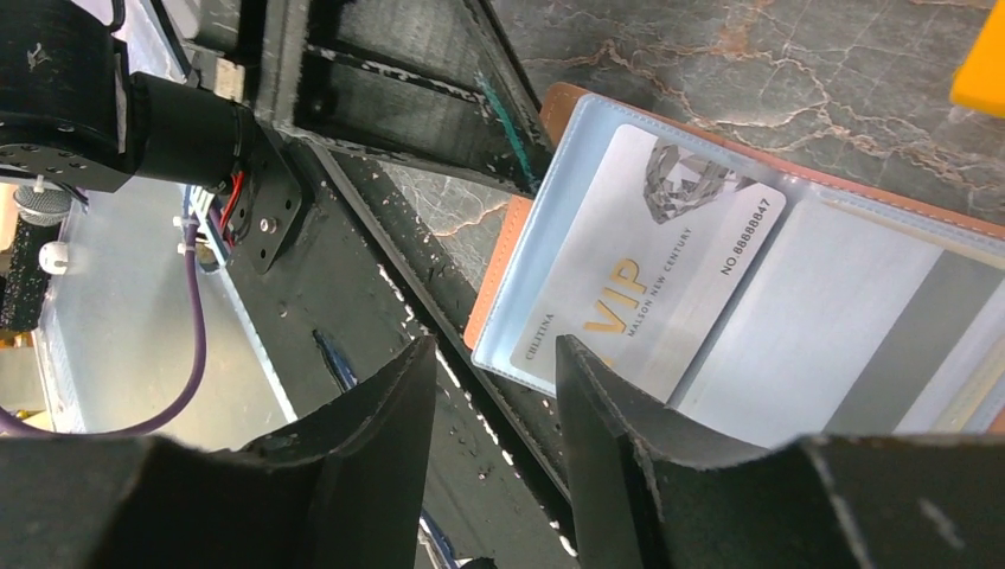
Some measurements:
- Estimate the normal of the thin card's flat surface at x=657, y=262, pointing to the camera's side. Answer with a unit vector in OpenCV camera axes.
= [-0.15, 0.21, -0.97]
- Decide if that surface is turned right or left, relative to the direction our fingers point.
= left
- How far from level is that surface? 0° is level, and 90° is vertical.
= 30 degrees
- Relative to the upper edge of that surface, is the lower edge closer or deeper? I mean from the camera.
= deeper
